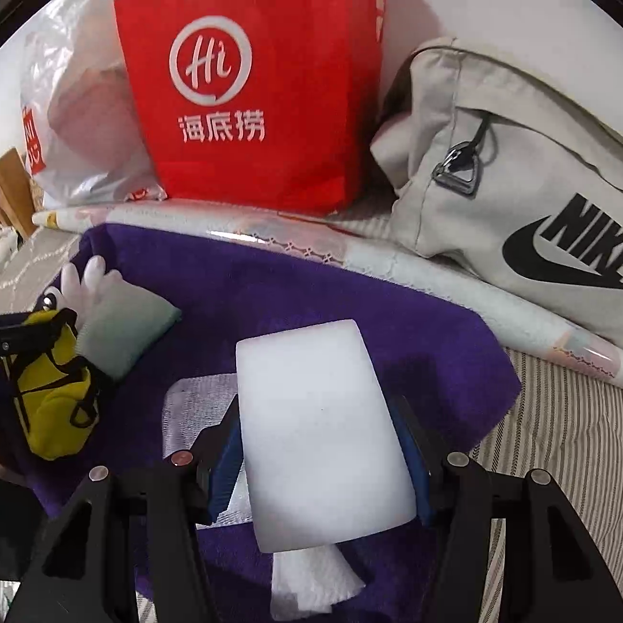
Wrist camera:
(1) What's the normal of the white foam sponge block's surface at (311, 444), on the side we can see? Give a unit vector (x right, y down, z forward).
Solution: (-0.01, -0.66, -0.75)
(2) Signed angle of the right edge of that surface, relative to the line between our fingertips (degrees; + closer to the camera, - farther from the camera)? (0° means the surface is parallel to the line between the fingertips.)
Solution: 0
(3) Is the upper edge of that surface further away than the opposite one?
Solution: yes
